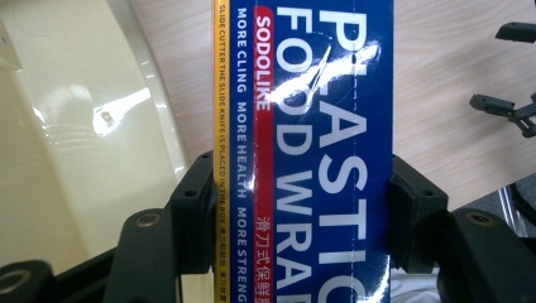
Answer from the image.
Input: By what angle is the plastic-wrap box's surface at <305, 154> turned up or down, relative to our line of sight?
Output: down by 1 deg
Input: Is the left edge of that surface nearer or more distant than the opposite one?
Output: nearer
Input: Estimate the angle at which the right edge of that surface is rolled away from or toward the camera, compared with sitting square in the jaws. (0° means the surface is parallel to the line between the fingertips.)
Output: away by 6 deg
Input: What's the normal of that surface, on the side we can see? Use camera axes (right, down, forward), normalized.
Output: x=0.10, y=0.00, z=-1.00
